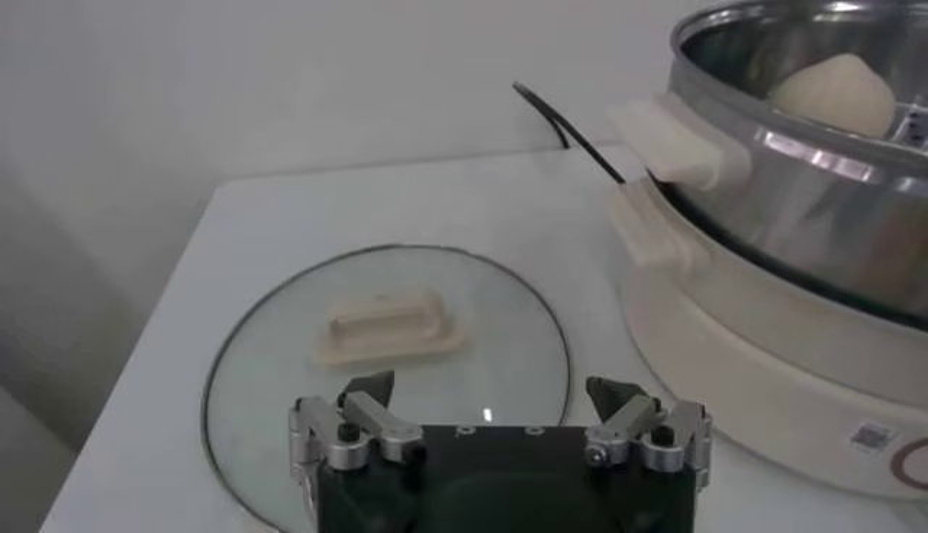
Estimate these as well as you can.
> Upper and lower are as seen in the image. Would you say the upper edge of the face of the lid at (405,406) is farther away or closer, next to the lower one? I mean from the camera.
Farther away.
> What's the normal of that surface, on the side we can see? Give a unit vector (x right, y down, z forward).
[-0.02, -0.74, -0.67]
